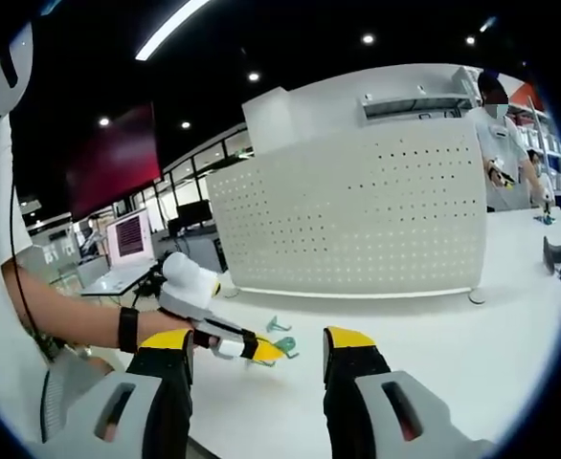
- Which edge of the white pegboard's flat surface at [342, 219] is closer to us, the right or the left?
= right
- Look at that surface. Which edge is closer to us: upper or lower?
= upper
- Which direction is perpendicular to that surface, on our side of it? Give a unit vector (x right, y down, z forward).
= x=-0.45, y=0.27, z=-0.85
